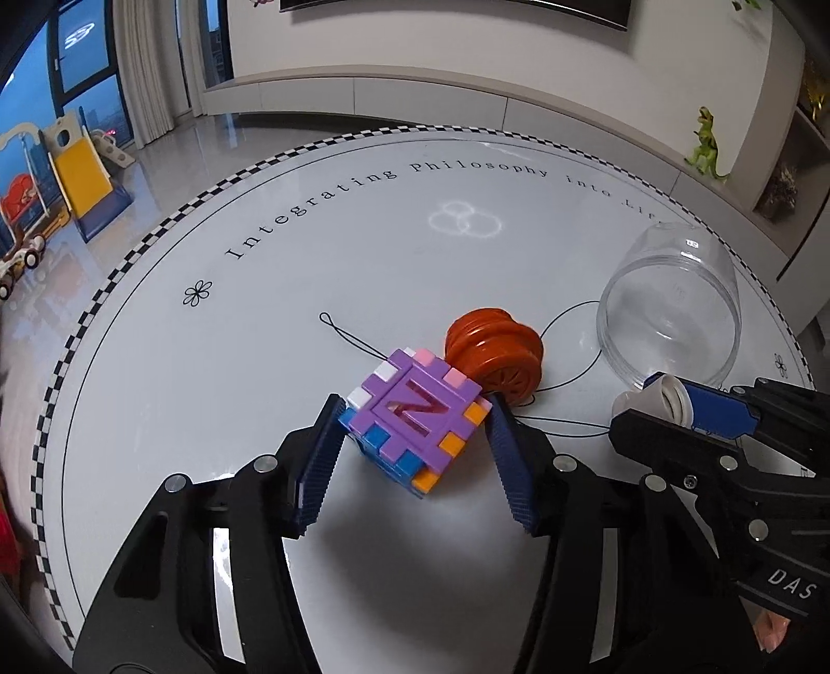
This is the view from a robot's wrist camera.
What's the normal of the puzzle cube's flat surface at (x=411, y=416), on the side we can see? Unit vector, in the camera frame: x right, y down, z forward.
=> [0.04, -0.57, -0.82]
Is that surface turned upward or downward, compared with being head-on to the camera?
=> Up.
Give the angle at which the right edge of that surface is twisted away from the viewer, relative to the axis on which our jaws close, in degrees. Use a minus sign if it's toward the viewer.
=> 2
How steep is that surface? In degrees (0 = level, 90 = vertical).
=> 0 degrees.
